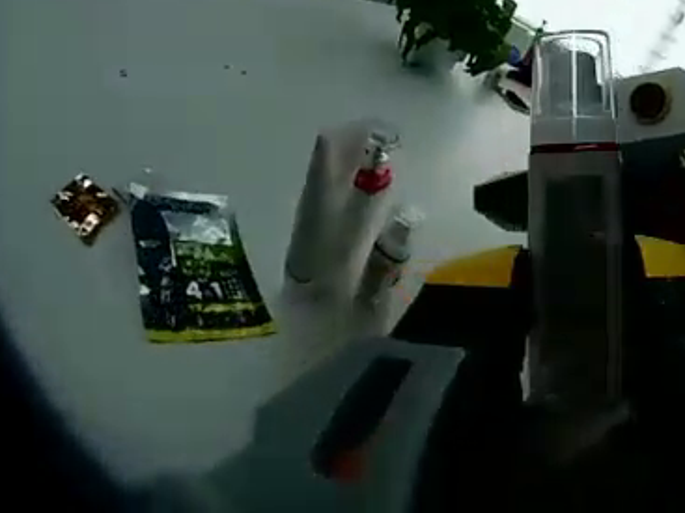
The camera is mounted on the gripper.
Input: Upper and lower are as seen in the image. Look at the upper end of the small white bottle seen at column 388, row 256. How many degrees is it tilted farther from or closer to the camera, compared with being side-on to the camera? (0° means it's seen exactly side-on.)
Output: closer by 40°
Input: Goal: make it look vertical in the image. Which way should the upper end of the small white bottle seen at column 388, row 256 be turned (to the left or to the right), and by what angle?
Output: turn it left by 24°
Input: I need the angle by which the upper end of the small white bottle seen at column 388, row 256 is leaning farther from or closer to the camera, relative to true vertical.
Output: farther by 3°
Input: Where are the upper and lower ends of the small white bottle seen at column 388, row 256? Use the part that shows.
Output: column 410, row 206 and column 367, row 306
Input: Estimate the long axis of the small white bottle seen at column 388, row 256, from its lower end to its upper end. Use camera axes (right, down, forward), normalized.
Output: x=0.27, y=-0.69, z=-0.67
